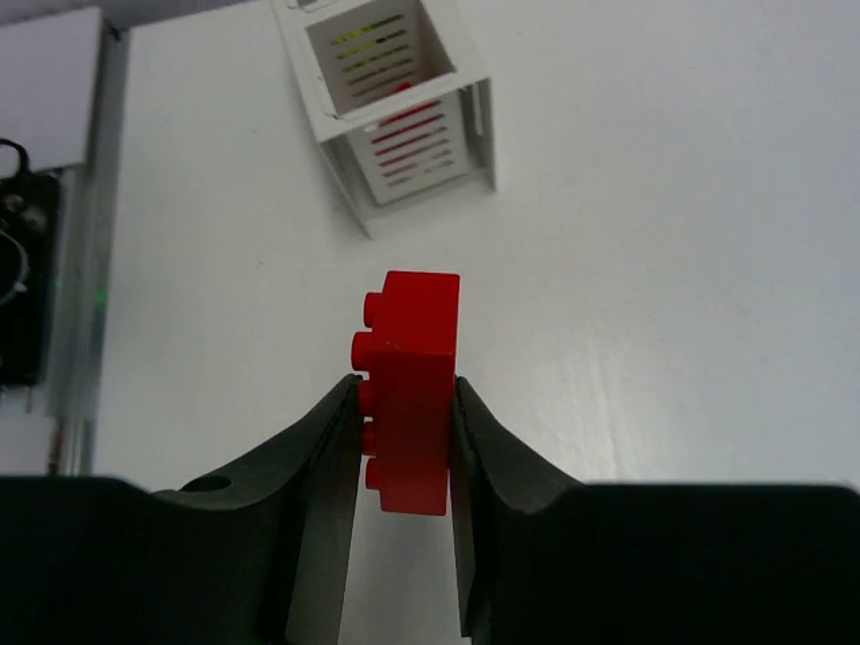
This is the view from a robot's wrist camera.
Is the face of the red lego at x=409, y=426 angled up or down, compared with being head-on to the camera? down
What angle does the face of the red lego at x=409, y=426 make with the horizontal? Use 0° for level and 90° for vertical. 54 degrees
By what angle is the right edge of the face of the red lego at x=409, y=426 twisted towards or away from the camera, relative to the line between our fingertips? towards by 5 degrees
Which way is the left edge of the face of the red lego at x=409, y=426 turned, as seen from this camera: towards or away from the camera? away
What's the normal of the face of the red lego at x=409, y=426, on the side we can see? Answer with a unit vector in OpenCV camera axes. x=-0.10, y=0.61, z=-0.78
